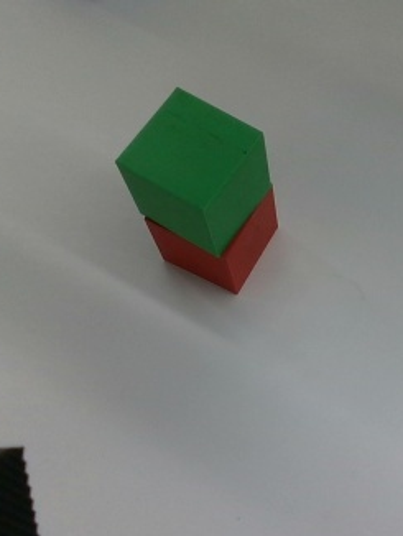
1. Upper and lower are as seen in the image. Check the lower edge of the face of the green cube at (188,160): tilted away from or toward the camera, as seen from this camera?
toward
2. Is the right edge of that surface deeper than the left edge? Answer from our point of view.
no
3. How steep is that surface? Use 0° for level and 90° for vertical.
3°
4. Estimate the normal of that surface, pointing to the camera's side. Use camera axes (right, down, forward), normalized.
[-0.13, -0.34, -0.93]
